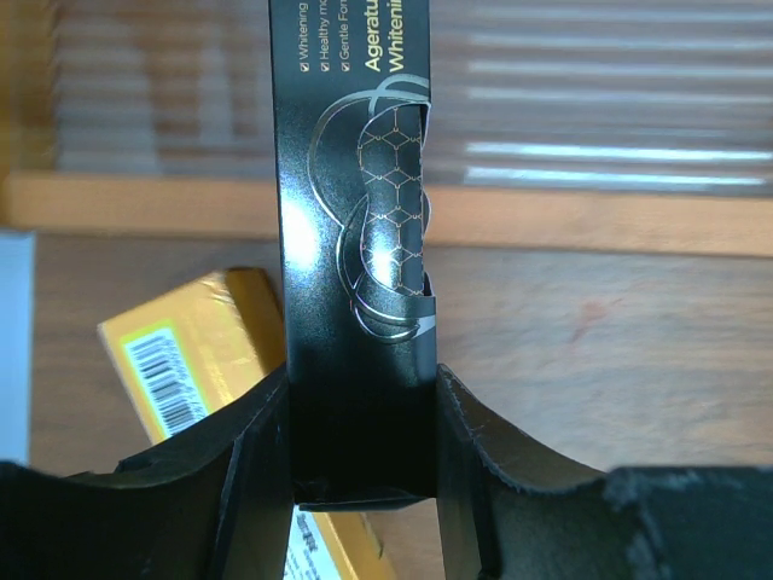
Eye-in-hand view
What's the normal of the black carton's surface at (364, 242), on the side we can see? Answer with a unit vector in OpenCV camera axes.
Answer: (0.04, 0.06, -1.00)
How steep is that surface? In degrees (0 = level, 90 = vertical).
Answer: 7°
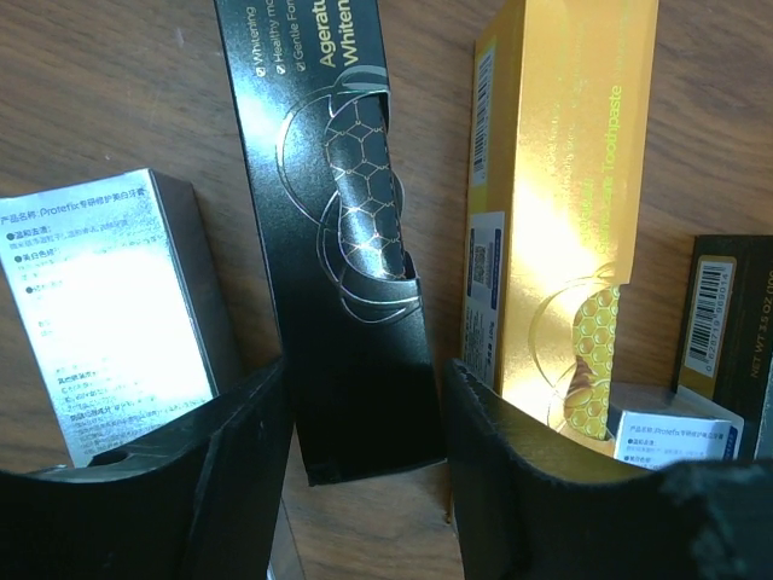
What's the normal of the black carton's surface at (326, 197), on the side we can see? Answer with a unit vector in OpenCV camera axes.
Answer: (0.07, 0.12, -0.99)
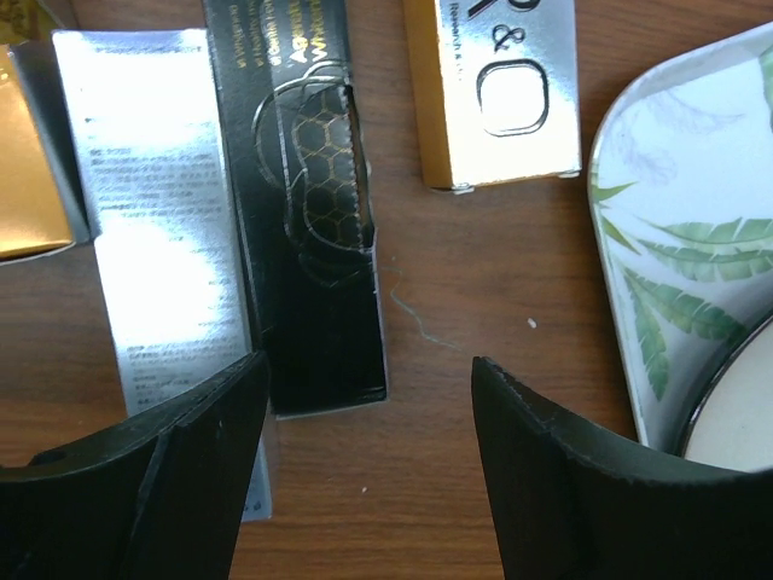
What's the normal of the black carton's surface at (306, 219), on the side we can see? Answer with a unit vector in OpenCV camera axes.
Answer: (0.01, 0.27, -0.96)
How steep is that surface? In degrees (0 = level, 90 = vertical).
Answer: 6°
